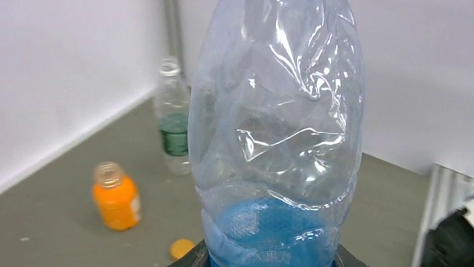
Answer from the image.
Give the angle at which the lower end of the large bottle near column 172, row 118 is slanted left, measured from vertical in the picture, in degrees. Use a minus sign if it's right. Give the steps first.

Ends: lower column 176, row 175; upper column 168, row 57
Result: -4

